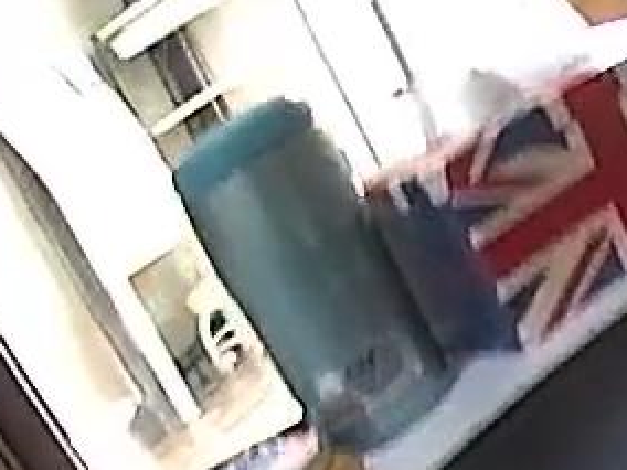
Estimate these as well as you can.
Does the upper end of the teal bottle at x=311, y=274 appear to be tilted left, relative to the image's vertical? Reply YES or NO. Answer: YES
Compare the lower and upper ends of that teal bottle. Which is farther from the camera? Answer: Lower
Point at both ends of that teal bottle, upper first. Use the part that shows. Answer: x=235, y=114 and x=393, y=435
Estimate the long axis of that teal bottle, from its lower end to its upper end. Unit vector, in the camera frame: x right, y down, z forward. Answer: x=-0.47, y=-0.87, z=-0.14
